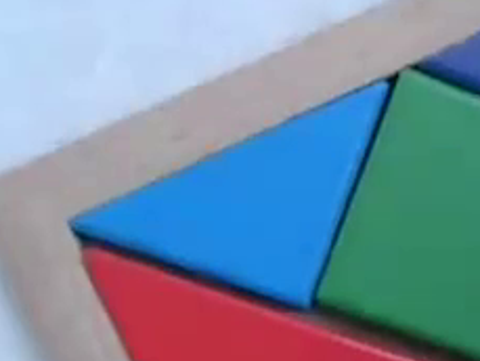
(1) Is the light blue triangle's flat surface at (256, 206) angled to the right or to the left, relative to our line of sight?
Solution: to the left
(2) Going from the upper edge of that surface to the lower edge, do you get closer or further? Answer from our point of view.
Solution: closer
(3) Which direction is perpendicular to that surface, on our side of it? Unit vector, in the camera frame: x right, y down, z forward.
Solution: [-0.20, -0.22, -0.95]
